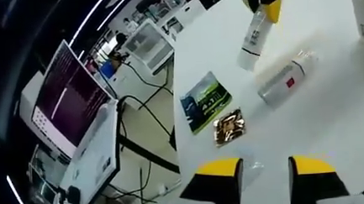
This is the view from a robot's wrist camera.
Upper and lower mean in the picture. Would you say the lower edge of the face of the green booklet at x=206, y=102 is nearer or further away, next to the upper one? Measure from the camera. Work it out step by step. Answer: Normal (right, down, forward): [-0.69, -0.56, -0.47]
Result: nearer
